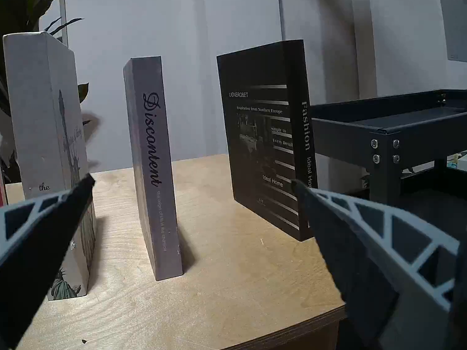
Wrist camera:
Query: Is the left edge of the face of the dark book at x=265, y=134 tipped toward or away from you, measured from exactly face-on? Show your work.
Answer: Normal (right, down, forward): [-0.86, 0.25, -0.44]
Result: Away.
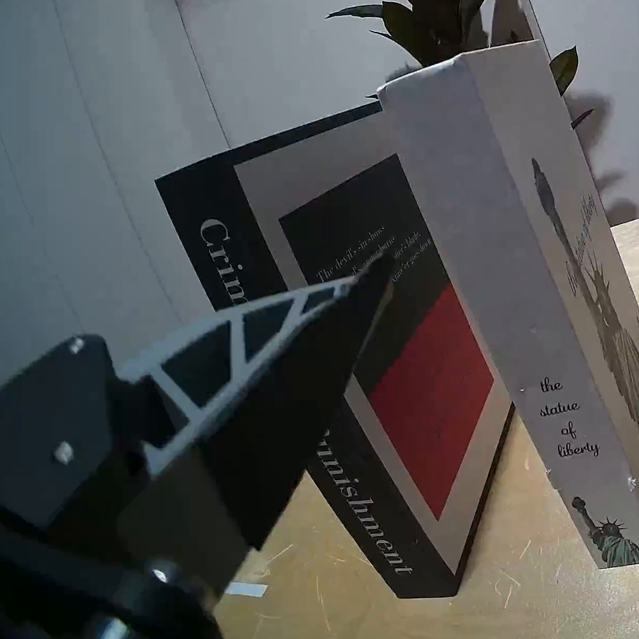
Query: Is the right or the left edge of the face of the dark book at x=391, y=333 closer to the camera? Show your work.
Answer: Normal (right, down, forward): [0.74, -0.16, -0.66]
Result: Left.
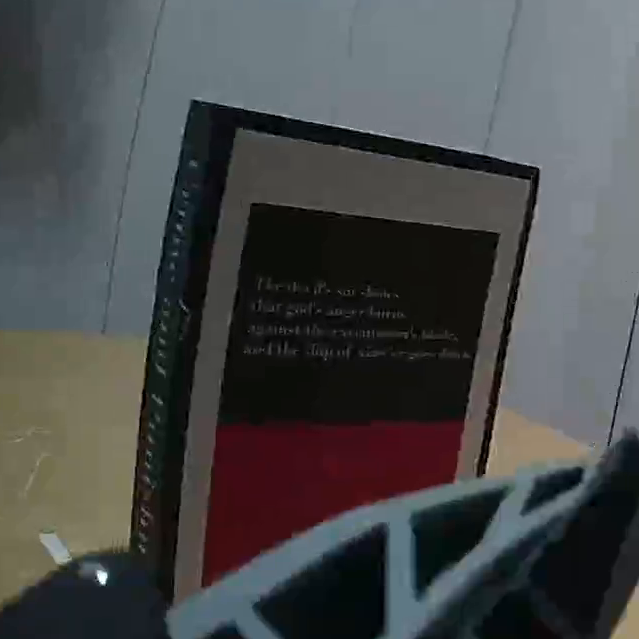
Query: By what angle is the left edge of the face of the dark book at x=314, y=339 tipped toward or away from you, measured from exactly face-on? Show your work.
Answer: Normal (right, down, forward): [0.39, 0.23, -0.89]
Result: 24° toward.
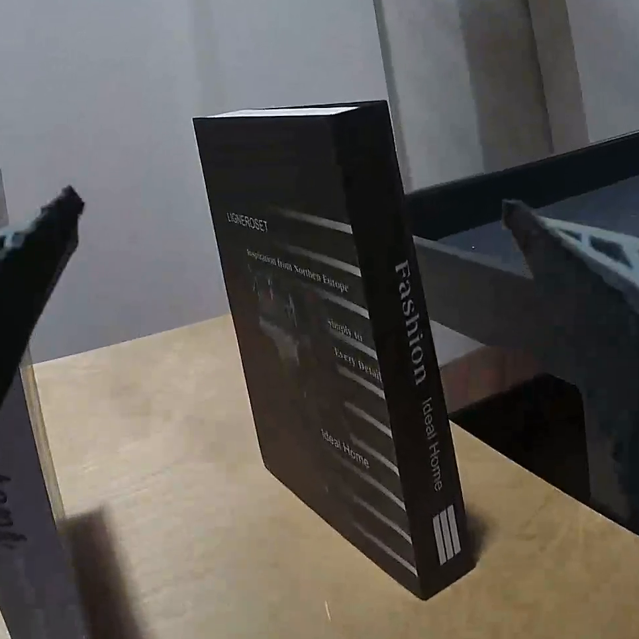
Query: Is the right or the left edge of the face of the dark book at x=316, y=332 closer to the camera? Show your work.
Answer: Normal (right, down, forward): [-0.83, 0.35, -0.44]
Result: Right.
